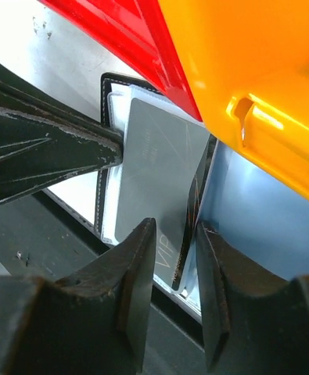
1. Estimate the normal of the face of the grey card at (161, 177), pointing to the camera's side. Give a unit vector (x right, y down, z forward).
[-0.71, 0.23, -0.67]
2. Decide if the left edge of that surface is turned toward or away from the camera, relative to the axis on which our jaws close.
away from the camera
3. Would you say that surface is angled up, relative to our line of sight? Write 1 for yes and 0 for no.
0
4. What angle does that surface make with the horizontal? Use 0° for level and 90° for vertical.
2 degrees
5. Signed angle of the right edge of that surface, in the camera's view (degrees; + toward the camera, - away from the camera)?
45
